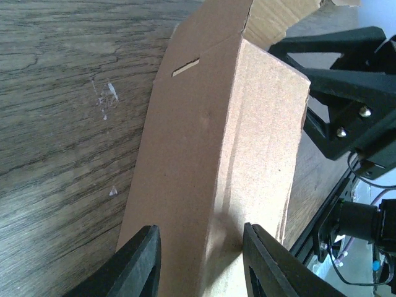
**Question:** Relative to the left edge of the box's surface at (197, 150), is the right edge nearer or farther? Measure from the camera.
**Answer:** nearer

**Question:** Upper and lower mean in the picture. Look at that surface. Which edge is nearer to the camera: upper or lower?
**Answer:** lower

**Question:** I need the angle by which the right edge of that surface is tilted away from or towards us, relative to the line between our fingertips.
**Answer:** towards by 53°

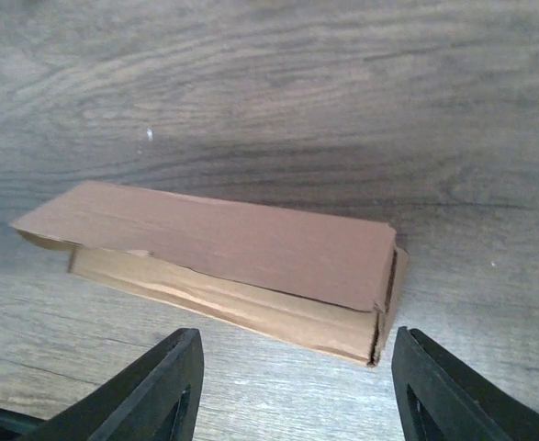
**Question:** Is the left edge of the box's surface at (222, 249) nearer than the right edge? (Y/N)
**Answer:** N

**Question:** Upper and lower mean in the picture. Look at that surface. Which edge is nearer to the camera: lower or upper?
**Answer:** lower

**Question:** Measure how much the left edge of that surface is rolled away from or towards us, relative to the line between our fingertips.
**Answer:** away by 5°

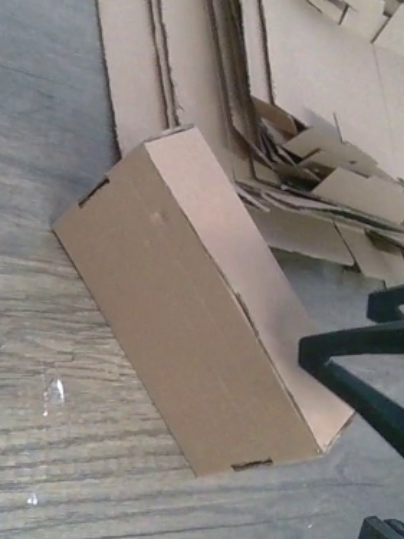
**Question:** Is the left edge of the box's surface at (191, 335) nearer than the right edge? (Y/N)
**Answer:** N

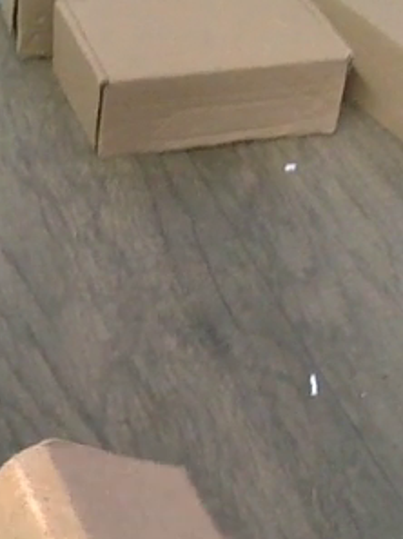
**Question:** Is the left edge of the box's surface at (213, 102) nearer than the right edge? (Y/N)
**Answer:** Y

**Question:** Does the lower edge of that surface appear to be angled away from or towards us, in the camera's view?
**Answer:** away

